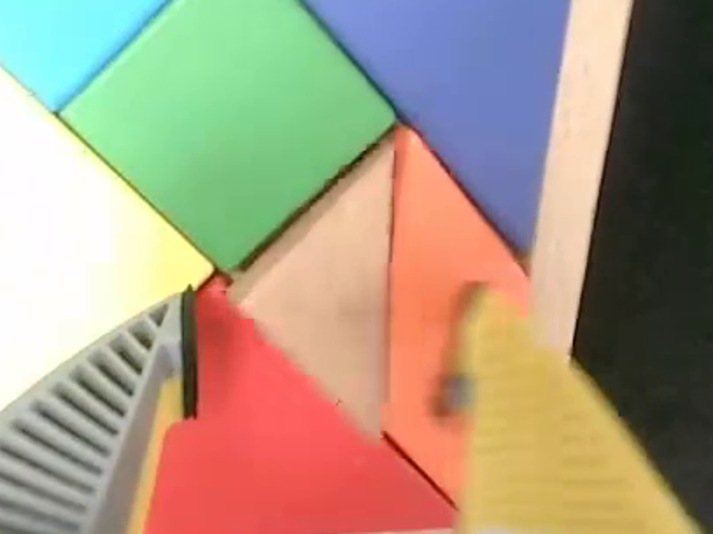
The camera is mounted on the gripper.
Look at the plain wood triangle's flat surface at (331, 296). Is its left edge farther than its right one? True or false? false
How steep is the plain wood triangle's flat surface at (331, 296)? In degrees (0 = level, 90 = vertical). 3°
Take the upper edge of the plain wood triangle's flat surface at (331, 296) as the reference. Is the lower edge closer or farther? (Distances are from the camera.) farther
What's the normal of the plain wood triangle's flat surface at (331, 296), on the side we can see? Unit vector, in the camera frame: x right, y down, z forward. (0.29, 0.39, -0.88)
